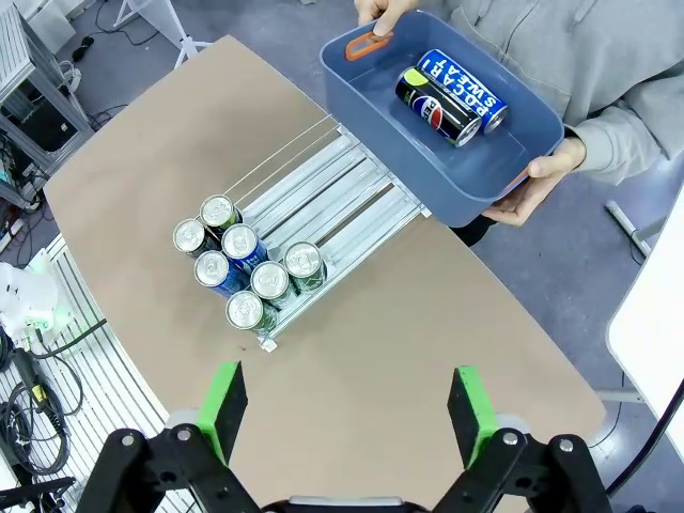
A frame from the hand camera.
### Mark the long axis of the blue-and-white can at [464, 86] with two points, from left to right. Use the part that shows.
[423, 55] and [504, 119]

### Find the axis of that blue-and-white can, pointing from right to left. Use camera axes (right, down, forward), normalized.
x=-0.66, y=-0.72, z=0.23

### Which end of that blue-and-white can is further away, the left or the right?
left

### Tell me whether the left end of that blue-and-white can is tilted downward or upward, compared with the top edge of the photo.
up

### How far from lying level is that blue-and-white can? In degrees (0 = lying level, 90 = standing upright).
2°

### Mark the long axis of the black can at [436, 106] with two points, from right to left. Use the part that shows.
[472, 137] and [400, 76]

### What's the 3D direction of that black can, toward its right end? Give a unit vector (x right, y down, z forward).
x=0.66, y=0.72, z=-0.23

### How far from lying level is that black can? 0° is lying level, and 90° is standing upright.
2°

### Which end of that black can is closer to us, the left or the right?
right

